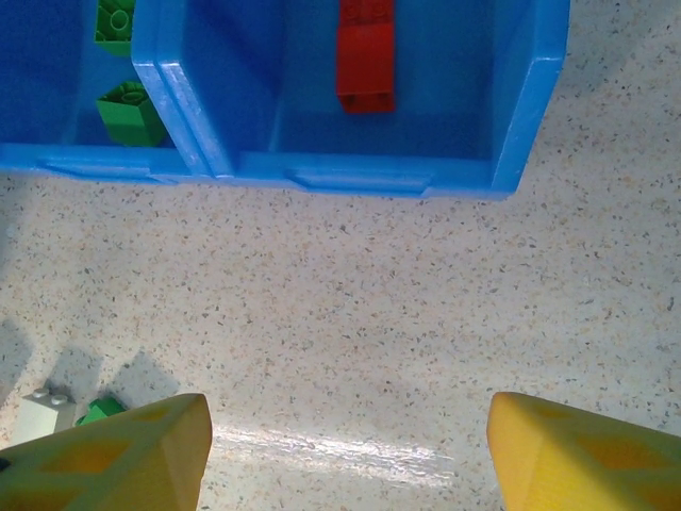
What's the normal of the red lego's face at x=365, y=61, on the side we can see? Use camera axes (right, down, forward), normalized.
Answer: x=-0.15, y=-0.02, z=-0.99
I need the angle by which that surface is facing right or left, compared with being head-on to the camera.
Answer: 6° left.
